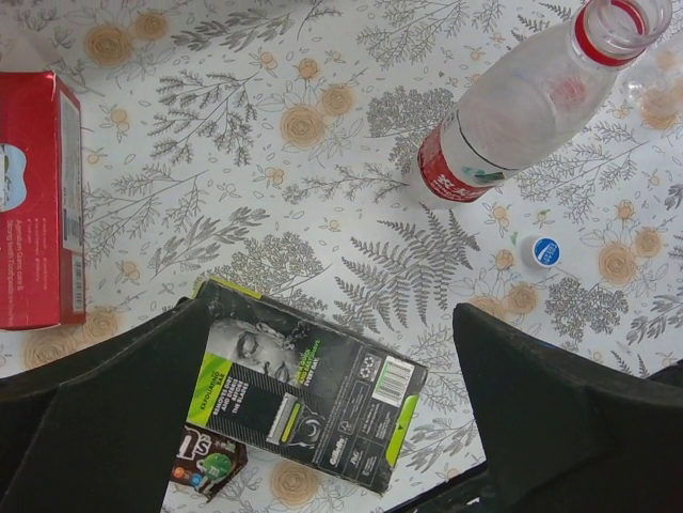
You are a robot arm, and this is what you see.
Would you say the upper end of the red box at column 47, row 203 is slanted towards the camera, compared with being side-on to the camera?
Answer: no
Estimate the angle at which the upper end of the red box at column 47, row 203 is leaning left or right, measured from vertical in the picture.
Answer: 0 degrees
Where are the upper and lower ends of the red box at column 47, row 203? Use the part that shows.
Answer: column 46, row 71 and column 48, row 327
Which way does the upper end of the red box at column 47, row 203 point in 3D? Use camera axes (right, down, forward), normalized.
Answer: [-0.06, -0.99, 0.09]
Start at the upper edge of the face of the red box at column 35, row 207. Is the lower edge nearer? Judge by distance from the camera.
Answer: yes
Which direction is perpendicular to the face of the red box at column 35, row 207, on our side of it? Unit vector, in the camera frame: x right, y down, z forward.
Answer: [0.19, -0.10, -0.98]
